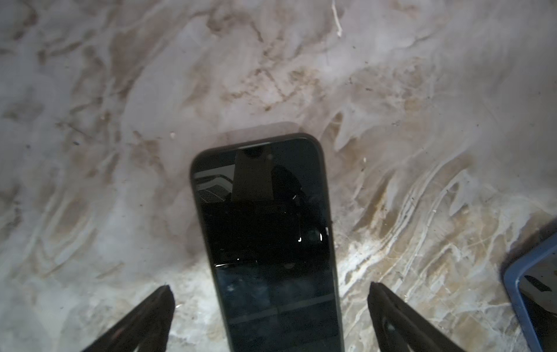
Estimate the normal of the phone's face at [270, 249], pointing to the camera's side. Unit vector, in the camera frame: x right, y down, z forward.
(0.12, 0.13, -0.98)

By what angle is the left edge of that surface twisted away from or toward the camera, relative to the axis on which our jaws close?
4° toward the camera

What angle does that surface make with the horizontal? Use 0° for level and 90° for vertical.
1°

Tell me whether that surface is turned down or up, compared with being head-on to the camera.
Down

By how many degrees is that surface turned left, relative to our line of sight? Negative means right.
-5

